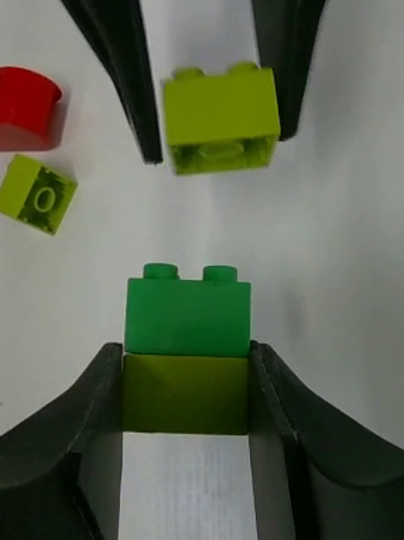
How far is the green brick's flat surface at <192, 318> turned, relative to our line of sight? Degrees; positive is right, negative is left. 0
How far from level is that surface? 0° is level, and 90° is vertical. 23°
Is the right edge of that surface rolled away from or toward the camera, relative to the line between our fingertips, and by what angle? 0°
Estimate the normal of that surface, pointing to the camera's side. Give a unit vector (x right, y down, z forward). x=0.02, y=-0.16, z=-0.99
